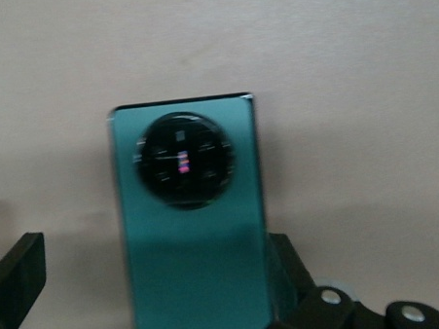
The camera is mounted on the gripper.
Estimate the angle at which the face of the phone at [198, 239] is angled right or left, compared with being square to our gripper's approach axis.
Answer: 5° left
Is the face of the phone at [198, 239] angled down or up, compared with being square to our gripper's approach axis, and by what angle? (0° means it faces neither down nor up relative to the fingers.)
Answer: 0°
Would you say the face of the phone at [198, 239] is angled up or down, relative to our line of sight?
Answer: down
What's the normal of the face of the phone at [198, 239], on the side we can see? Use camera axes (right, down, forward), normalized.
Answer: x=0.02, y=0.26, z=-0.97
